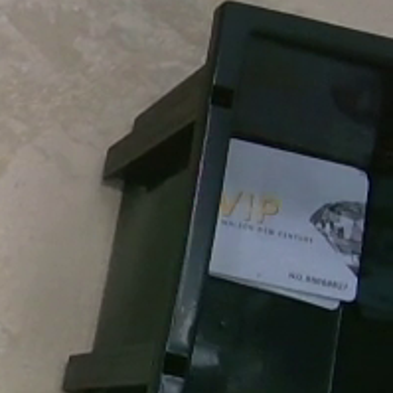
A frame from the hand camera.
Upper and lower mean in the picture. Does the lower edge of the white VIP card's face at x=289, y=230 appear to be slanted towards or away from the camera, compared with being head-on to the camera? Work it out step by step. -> Normal (right, down, forward): x=0.47, y=-0.23, z=-0.85
Result: Towards
